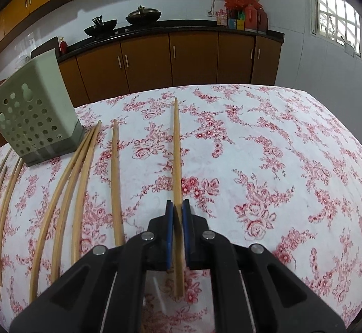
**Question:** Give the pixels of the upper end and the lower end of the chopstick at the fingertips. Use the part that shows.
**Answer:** (176, 97) and (179, 297)

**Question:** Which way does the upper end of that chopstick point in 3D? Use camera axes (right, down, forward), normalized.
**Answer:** (-0.03, -0.77, 0.63)

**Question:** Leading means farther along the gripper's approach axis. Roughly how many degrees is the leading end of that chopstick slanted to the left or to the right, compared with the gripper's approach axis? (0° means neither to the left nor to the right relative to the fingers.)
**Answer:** 1° to the left

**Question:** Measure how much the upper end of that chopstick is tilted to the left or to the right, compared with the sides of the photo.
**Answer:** 1° to the left

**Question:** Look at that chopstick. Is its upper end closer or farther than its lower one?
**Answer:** farther

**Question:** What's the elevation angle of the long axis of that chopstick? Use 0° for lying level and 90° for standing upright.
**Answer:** 0°

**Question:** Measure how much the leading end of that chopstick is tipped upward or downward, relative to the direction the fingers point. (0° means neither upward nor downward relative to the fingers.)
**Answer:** 36° upward

